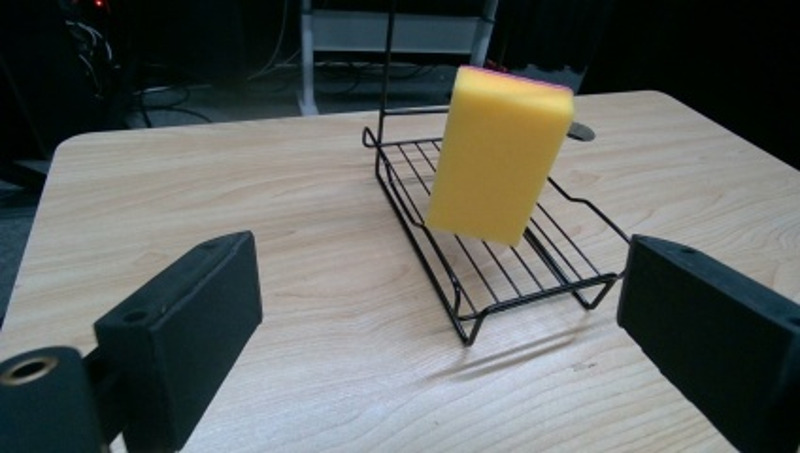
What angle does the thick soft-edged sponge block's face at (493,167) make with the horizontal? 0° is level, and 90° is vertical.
87°.
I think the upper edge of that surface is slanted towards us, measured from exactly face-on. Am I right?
Yes.
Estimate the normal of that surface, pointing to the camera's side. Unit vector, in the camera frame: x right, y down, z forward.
(-0.14, 0.64, -0.76)
